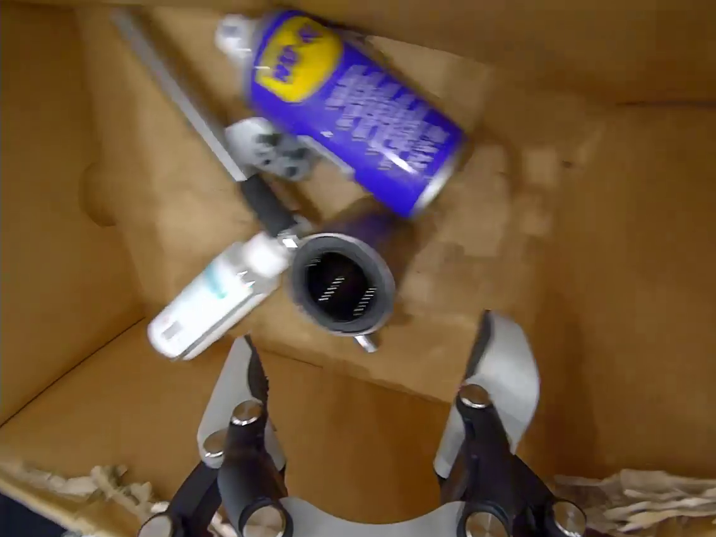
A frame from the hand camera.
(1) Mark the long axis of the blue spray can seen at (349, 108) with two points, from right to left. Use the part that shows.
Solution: (444, 185) and (223, 16)
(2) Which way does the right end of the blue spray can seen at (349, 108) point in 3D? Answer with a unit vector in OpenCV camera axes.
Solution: (0.80, 0.60, -0.08)
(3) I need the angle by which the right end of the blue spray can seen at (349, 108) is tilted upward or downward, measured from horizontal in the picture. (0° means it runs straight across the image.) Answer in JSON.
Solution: {"direction": "down", "degrees": 37}
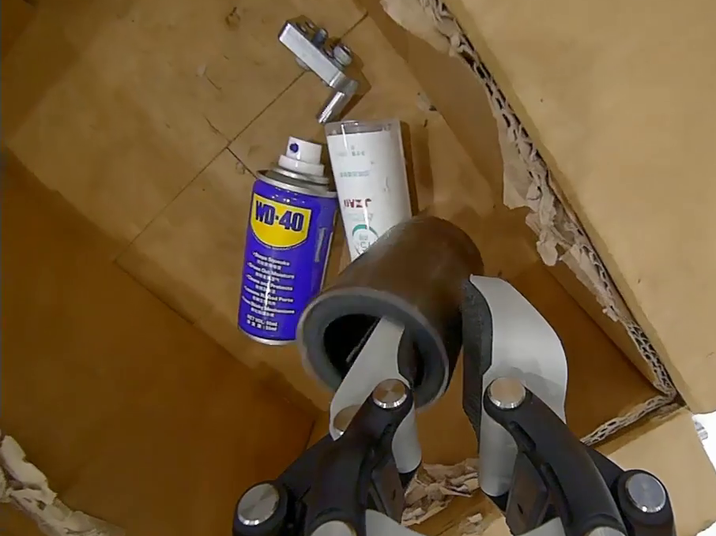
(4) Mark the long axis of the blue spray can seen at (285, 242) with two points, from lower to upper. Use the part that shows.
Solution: (267, 343) and (305, 140)
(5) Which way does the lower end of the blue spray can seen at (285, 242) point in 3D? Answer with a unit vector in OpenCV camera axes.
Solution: (-0.22, 0.93, 0.30)
